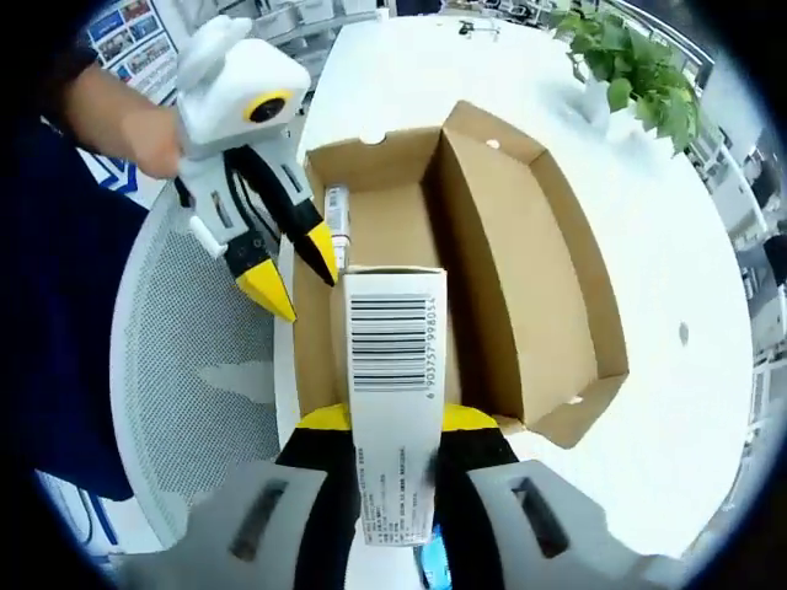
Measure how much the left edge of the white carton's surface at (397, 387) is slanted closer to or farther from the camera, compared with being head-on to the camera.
4 degrees closer
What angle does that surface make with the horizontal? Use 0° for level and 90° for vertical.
19 degrees
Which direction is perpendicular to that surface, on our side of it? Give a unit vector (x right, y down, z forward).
(0.05, -0.03, -1.00)
